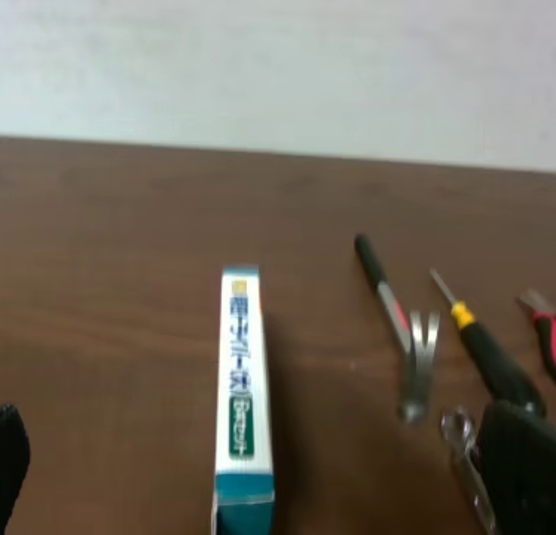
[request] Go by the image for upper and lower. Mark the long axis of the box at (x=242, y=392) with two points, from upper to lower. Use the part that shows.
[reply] (x=242, y=266) and (x=242, y=534)
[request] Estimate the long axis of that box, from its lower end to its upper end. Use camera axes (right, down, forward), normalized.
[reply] [-0.06, -0.55, 0.83]
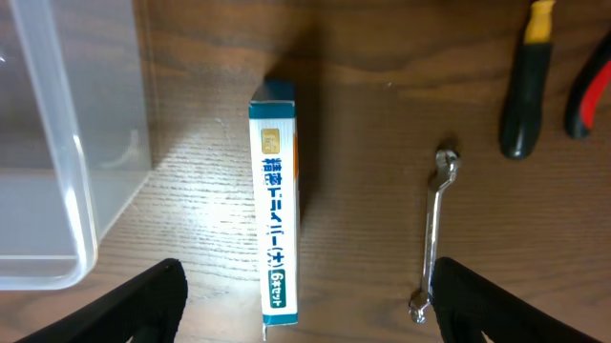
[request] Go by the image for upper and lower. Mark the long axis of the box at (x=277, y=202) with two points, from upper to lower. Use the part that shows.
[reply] (x=274, y=81) and (x=280, y=333)
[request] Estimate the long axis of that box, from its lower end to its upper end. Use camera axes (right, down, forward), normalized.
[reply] [0.01, -0.93, -0.36]
